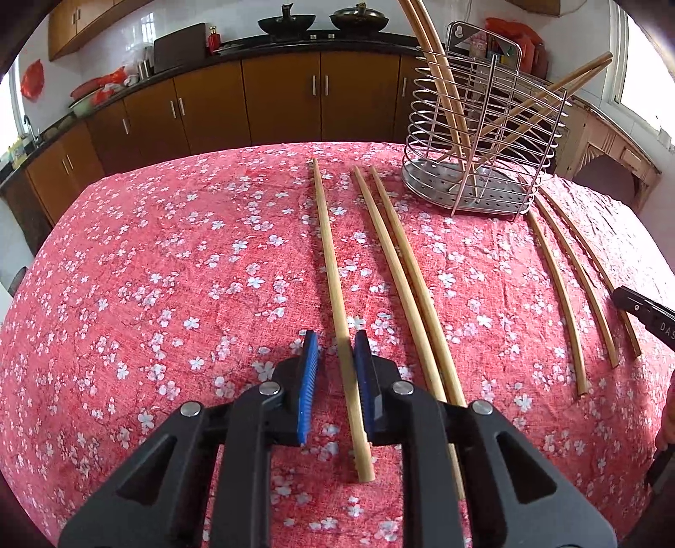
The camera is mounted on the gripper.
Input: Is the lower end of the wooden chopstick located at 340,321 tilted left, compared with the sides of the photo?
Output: no
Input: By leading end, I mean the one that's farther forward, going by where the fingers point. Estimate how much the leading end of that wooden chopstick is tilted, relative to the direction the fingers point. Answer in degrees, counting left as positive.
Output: 9
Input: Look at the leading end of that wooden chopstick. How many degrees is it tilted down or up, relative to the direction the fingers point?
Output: up by 36 degrees
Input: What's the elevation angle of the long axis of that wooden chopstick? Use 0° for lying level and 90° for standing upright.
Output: 0 degrees
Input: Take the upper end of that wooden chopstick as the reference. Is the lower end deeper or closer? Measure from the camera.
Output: closer
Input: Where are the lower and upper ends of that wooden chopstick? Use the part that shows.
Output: 366,482 and 315,158
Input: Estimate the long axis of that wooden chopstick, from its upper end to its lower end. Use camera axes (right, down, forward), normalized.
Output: [0.13, 0.78, -0.62]
